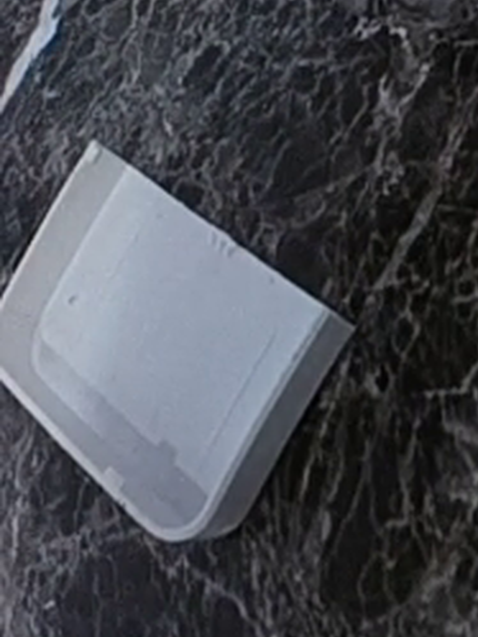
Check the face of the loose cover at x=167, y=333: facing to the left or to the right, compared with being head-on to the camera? to the left
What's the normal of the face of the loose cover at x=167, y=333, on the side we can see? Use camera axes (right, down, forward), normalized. (-0.53, -0.26, -0.81)
